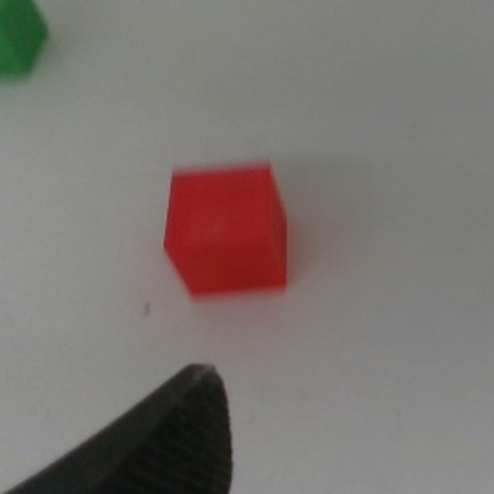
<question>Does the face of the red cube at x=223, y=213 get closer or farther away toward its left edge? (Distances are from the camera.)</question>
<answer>farther away</answer>
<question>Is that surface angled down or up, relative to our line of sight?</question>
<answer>up</answer>
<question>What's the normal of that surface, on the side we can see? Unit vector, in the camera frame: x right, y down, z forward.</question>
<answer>x=-0.20, y=-0.58, z=-0.79</answer>
